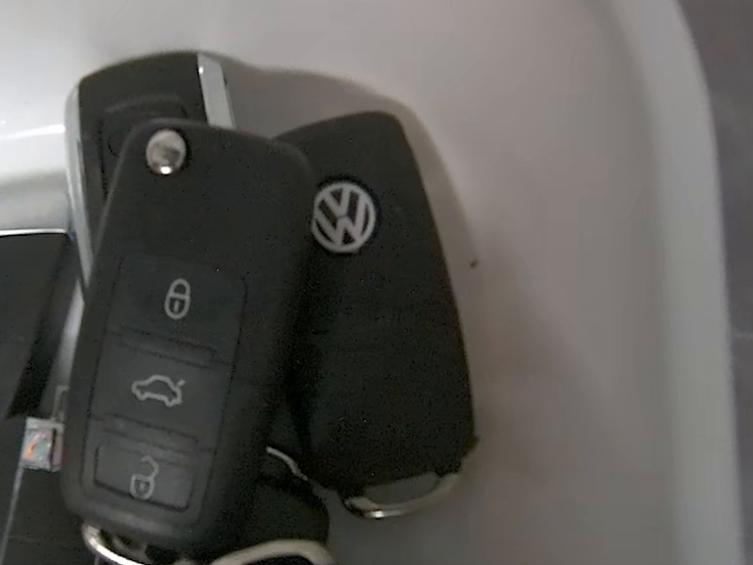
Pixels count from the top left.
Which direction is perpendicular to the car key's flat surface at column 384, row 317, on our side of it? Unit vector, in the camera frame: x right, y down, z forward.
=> (0.19, -0.10, -0.98)
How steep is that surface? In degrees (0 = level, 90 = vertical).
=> 7°
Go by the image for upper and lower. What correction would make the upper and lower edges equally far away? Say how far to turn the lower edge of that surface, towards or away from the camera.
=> Turn it 3° away from the camera
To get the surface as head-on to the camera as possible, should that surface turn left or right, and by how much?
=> Turn it 12° left
